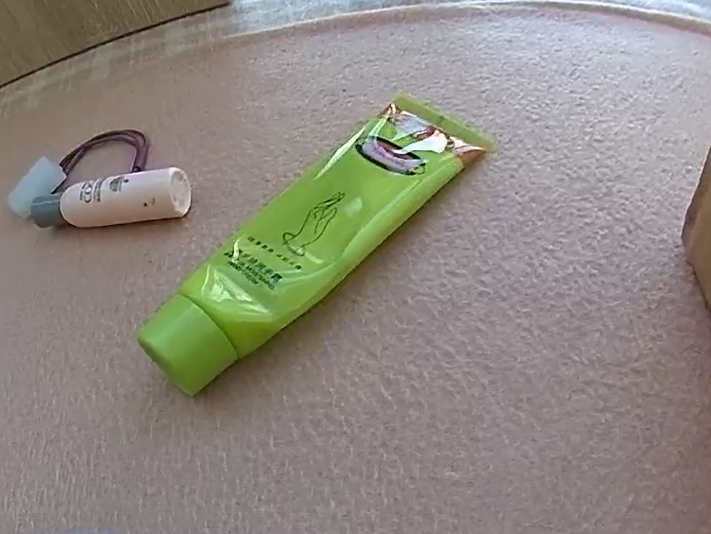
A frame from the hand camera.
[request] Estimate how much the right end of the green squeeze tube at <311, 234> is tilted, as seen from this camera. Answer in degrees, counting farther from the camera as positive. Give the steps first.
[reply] Ends: right <462, 106>; left <161, 370>
Axis, left to right (right, down, forward): [0.64, -0.60, 0.49]
Result: 32
